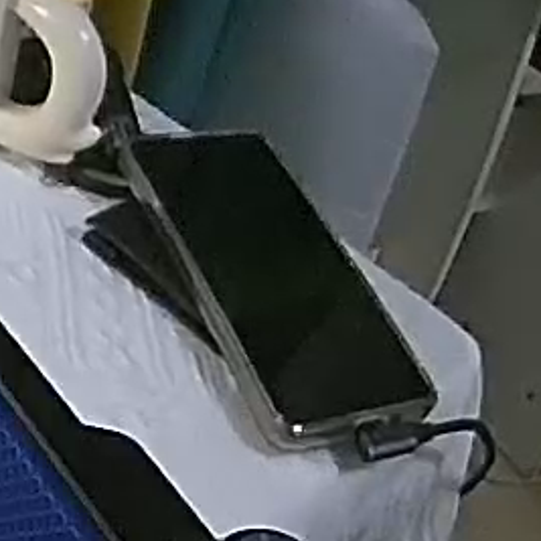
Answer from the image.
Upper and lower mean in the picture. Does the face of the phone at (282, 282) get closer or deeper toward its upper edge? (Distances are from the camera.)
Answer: deeper
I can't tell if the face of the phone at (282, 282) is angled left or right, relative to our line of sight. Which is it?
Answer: right
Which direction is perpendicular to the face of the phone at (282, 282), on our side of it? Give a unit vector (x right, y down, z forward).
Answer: (0.31, -0.75, -0.58)
